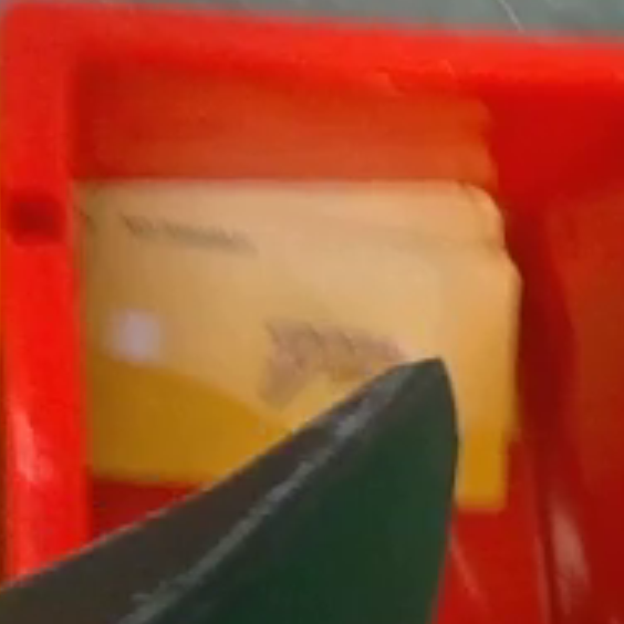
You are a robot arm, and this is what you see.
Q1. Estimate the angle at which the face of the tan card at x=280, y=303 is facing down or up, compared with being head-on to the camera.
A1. up by 11 degrees

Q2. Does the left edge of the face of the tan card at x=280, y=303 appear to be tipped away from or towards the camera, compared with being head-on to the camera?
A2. towards

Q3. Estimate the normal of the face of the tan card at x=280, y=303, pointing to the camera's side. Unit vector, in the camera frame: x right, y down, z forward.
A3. x=0.25, y=-0.17, z=-0.95

